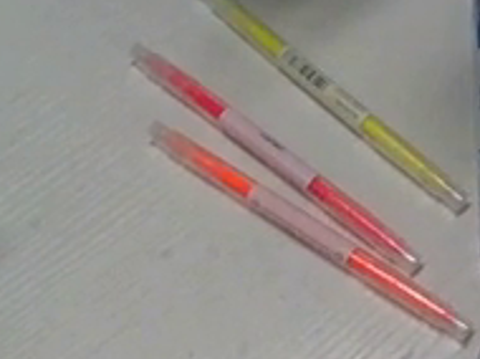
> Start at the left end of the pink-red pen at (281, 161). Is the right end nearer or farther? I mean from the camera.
Nearer.
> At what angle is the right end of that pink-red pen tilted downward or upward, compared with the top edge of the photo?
38 degrees down.
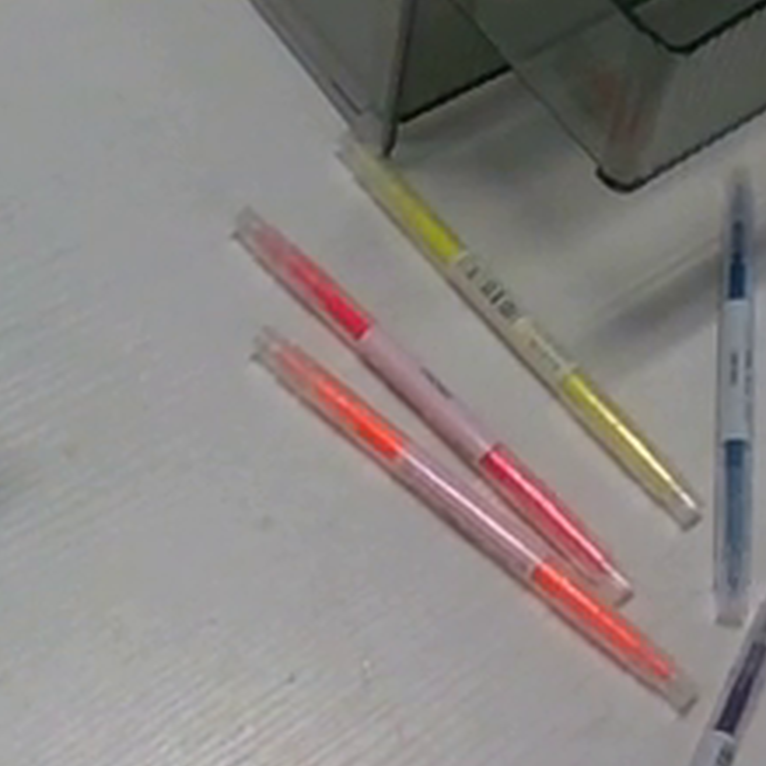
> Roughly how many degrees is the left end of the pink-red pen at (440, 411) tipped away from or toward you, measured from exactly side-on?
17 degrees away.
